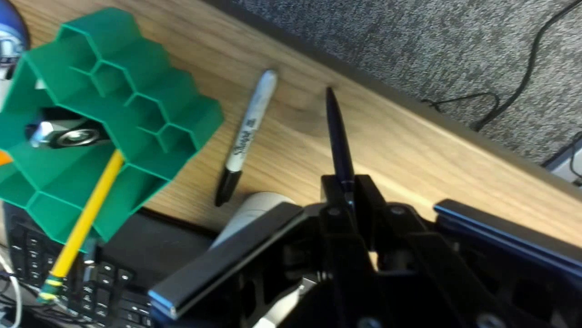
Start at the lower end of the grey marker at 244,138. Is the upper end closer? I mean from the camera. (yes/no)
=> yes
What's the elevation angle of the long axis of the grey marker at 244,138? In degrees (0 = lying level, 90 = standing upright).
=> 0 degrees
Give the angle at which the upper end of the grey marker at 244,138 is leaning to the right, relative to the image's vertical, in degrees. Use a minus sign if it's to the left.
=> 22
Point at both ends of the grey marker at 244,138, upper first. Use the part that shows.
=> 271,70 and 217,206
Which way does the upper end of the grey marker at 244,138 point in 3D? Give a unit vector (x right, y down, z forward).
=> x=0.38, y=-0.70, z=-0.61
